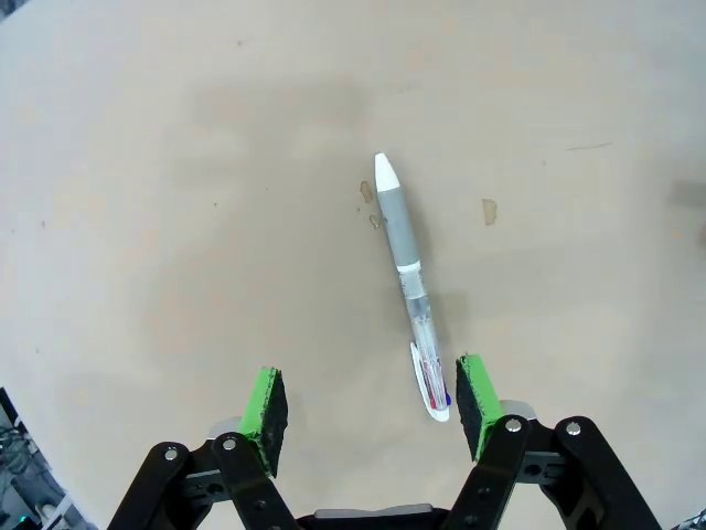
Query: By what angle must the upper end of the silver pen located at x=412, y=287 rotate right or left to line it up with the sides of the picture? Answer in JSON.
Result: {"turn": "right", "degrees": 12}
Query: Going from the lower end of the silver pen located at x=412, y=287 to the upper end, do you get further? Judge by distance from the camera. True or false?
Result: false
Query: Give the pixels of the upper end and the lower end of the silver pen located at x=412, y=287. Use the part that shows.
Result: x=380, y=153 and x=440, y=422
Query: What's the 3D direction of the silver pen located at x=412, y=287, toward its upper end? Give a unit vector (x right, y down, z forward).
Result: (-0.25, -0.93, -0.28)
